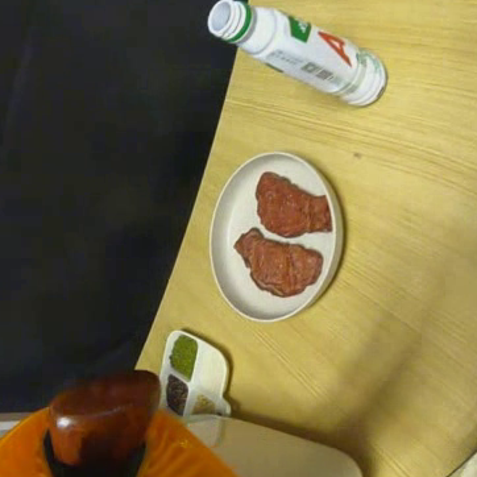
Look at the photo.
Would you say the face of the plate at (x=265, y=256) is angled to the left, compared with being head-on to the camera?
yep
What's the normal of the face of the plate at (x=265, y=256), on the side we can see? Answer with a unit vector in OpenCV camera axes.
(-0.76, -0.01, -0.65)
